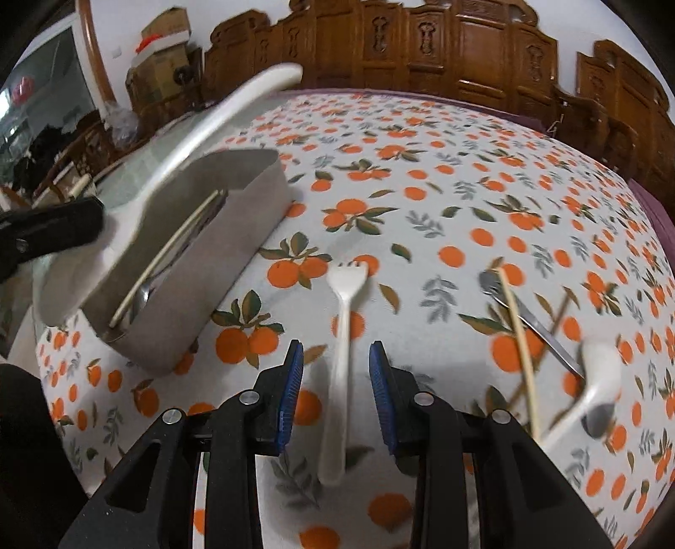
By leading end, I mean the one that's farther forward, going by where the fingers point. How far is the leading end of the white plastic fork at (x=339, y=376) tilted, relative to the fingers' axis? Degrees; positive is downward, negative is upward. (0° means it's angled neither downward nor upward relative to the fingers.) -41
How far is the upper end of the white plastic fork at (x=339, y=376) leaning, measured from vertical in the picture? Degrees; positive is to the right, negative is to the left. 4
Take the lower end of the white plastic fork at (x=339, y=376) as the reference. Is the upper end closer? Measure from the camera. no
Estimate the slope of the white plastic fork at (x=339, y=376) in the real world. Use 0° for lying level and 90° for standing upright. 2 degrees
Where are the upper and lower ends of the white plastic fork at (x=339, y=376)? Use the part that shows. (x=347, y=262) and (x=330, y=487)
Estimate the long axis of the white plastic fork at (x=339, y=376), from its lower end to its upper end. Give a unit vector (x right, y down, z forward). [0.07, -0.81, 0.59]
